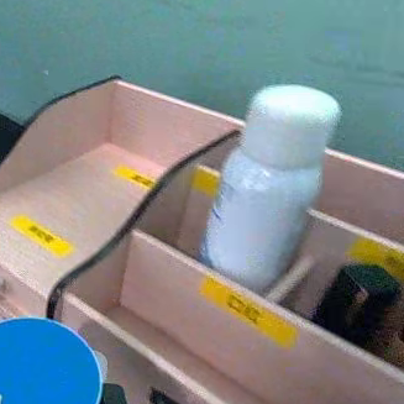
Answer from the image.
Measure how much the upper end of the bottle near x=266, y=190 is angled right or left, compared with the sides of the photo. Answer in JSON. {"direction": "right", "degrees": 17}
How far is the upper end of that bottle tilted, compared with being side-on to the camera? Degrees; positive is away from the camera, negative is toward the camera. -25
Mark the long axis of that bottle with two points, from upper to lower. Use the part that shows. x=299, y=85 and x=236, y=285
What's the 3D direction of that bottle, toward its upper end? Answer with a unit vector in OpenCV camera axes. x=0.18, y=-0.88, z=-0.45
